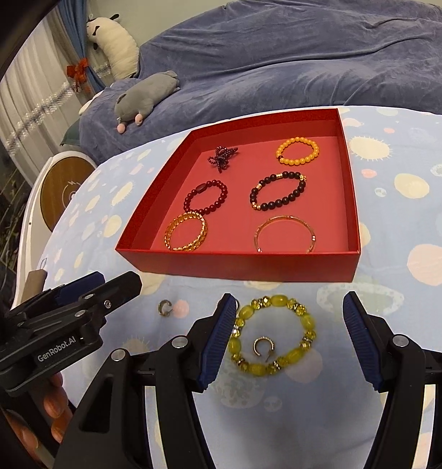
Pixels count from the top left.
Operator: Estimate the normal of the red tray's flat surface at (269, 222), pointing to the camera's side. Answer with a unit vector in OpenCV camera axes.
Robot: x=-0.39, y=-0.57, z=-0.72
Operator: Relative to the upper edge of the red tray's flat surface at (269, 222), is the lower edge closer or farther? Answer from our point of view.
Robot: Closer.
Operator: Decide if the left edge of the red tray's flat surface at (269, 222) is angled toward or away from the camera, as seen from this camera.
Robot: Away.
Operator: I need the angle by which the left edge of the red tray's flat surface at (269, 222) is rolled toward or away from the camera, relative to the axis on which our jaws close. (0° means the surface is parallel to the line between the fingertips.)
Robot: 9° away.
